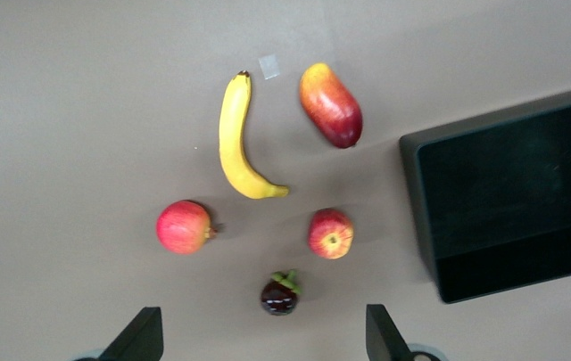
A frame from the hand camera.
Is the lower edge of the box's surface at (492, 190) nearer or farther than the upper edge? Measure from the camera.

Farther

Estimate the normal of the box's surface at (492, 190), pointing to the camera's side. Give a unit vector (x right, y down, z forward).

(-0.01, 0.29, -0.96)

